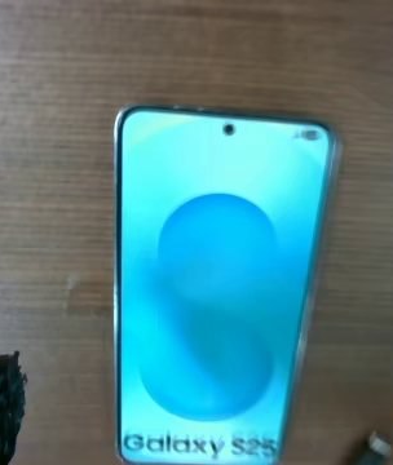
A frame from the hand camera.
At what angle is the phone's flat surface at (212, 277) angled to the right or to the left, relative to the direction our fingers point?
4° to the right
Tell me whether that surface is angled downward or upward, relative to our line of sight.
downward
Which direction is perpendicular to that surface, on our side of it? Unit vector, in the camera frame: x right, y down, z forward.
(-0.01, 0.33, -0.94)
